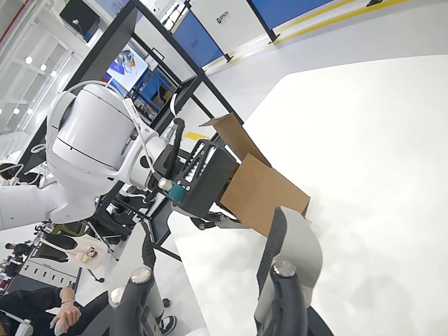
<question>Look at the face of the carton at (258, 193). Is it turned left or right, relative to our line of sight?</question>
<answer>right</answer>
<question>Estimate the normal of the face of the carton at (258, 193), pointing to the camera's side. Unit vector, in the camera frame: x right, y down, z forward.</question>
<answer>[0.31, 0.04, -0.95]</answer>
